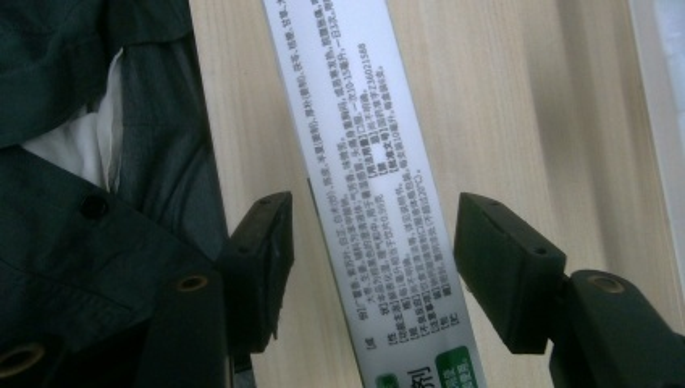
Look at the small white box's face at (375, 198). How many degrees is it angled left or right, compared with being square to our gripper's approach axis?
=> right by 1 deg
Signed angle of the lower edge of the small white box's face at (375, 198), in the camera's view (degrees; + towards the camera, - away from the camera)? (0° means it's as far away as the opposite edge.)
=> -3
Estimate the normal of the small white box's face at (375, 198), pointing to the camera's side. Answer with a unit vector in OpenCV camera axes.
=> (0.03, 0.04, -1.00)
